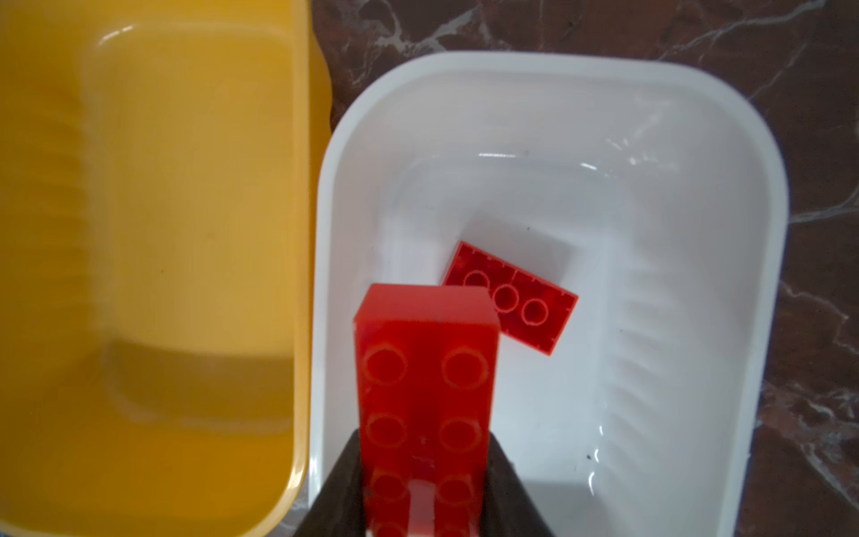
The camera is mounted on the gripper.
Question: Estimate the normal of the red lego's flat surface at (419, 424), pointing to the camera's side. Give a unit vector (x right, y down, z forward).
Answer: x=0.00, y=0.22, z=-0.98

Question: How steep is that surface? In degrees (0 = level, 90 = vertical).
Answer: 7°

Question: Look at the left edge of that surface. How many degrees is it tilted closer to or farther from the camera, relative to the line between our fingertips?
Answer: 3° farther from the camera

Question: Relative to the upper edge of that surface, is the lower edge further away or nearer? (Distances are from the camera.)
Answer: further away

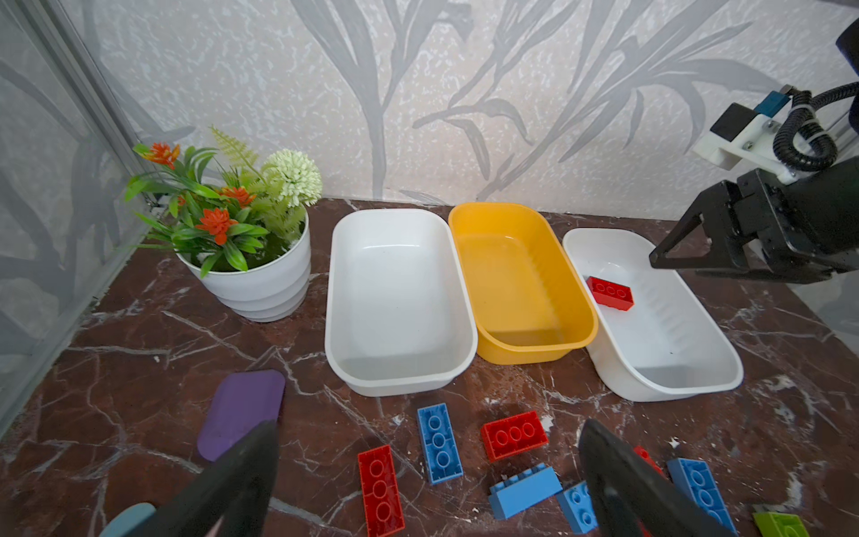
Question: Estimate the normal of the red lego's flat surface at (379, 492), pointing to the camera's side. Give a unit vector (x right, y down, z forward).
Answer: x=0.12, y=-0.67, z=-0.73

